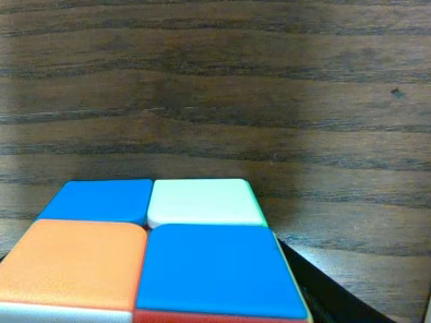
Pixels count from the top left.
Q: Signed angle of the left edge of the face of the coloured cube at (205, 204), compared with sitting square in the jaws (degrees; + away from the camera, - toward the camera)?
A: 3
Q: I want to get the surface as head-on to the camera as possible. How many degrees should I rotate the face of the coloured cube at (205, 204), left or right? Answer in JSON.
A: {"turn": "left", "degrees": 1}
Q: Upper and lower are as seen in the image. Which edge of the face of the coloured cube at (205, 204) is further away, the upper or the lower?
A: upper
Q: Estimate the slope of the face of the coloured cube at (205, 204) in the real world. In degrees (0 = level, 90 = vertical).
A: 90 degrees
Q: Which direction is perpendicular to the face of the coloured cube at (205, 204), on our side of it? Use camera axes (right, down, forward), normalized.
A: [0.00, -0.95, -0.31]
